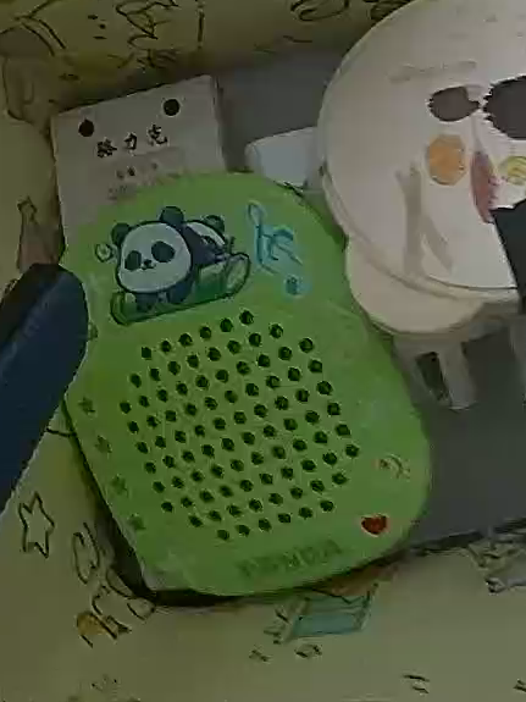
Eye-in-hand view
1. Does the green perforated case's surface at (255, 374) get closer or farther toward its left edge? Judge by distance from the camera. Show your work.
Normal (right, down, forward): [-0.23, 0.10, -0.97]
Result: farther
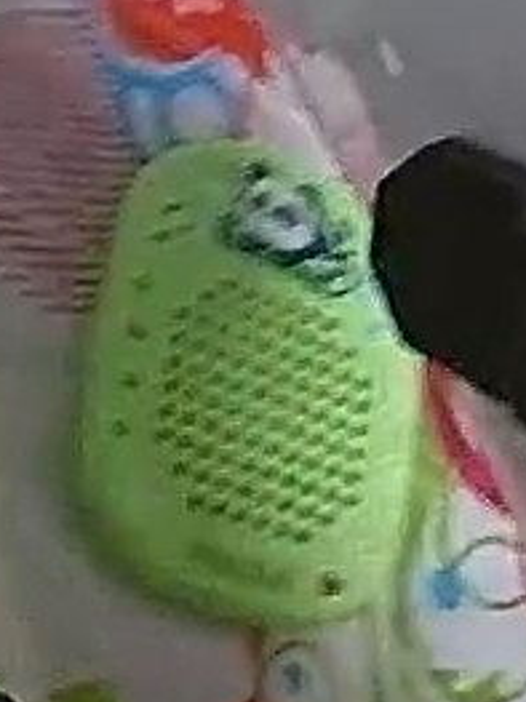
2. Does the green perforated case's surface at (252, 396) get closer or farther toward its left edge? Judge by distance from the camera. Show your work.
Normal (right, down, forward): [0.54, -0.30, -0.79]
Result: closer
